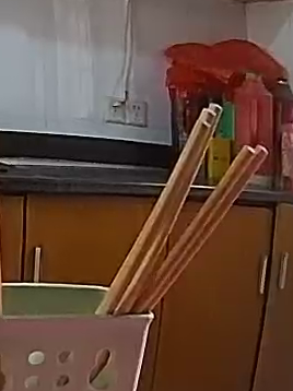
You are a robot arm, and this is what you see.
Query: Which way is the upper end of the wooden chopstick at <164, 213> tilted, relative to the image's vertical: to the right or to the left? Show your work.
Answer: Ends: upper <214, 105>; lower <108, 319>
Result: Right
